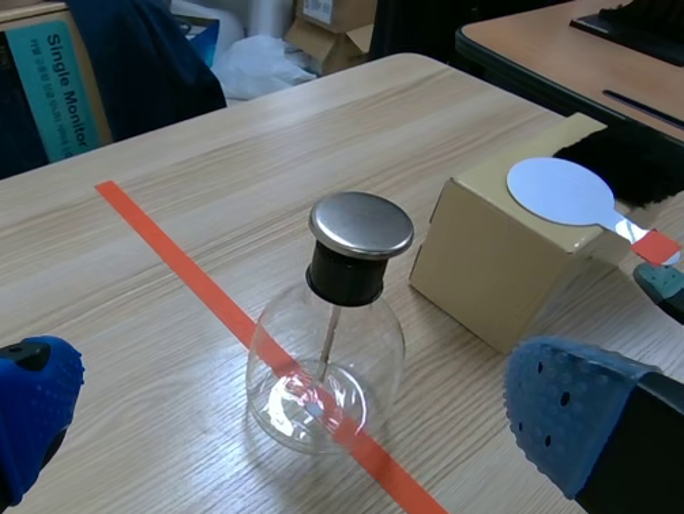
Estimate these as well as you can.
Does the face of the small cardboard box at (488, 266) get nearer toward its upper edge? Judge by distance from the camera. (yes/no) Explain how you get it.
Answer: Normal (right, down, forward): (-0.67, 0.38, -0.63)
Result: yes
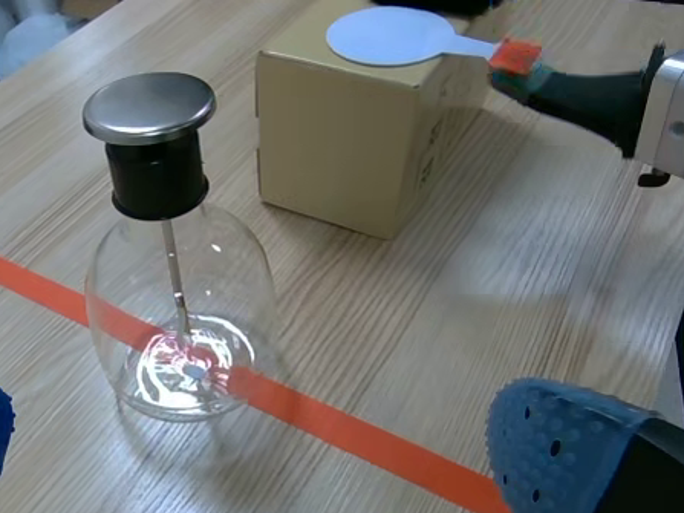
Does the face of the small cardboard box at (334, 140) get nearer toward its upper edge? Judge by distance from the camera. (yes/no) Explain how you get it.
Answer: Normal (right, down, forward): (-0.40, 0.58, -0.71)
Result: yes
